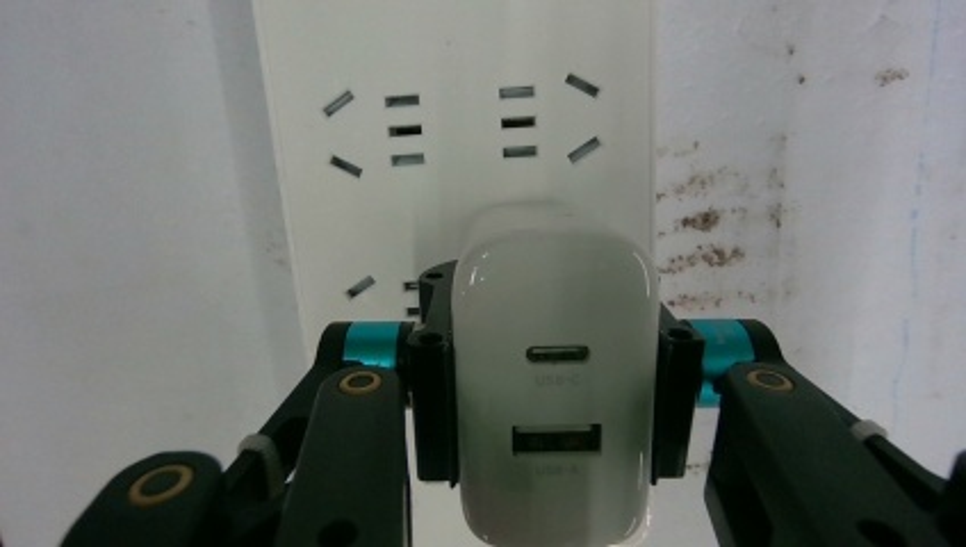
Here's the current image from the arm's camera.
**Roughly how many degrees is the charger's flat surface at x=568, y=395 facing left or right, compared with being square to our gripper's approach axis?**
left by 2°

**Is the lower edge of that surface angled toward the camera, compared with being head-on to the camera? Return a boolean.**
false

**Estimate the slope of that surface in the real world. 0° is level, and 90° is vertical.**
2°

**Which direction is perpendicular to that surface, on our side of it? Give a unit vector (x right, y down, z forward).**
x=-0.03, y=0.20, z=-0.98

